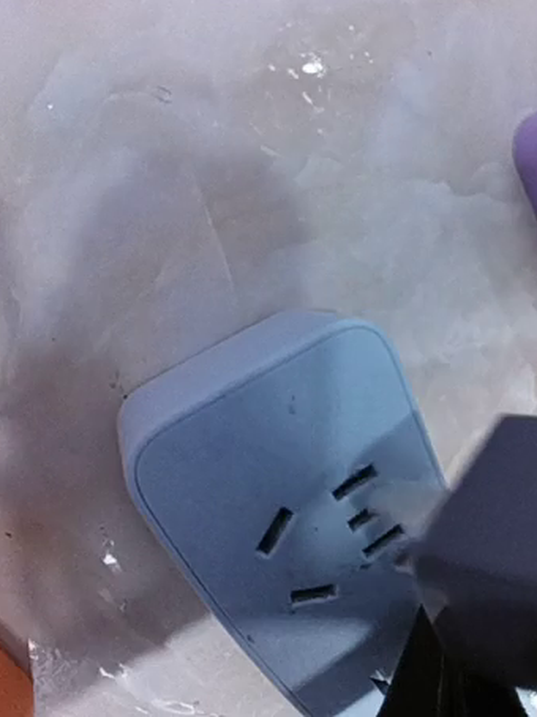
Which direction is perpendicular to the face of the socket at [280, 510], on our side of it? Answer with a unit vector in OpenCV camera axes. [0.32, 0.17, -0.93]
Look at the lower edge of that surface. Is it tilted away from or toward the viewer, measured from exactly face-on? Away.
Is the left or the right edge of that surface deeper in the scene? Right.
